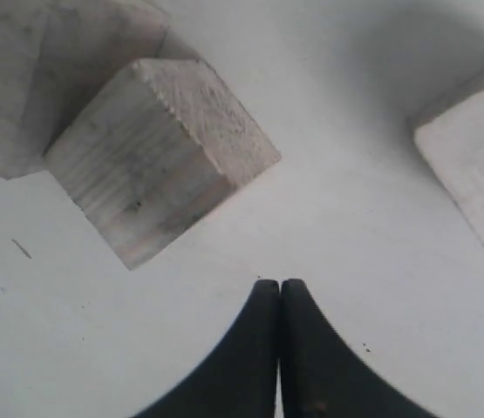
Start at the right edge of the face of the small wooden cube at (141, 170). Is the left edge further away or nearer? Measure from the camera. Further away.
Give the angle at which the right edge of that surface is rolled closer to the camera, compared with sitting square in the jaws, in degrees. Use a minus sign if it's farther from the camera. 16
